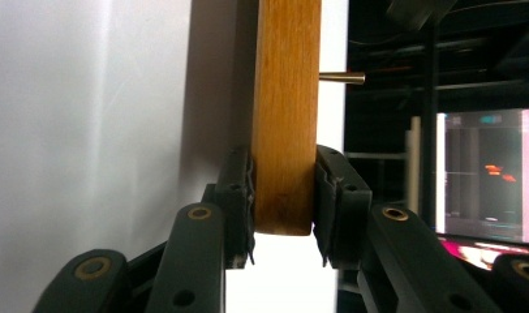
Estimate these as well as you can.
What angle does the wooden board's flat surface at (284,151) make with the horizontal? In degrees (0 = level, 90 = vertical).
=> 62 degrees
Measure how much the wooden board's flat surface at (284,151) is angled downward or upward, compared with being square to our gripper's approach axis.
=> 21 degrees upward
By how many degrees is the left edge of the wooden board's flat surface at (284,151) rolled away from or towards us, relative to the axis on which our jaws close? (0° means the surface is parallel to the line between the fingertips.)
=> 1 degree away from us
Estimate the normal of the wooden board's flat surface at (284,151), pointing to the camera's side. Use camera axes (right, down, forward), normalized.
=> (0.03, -0.06, -1.00)
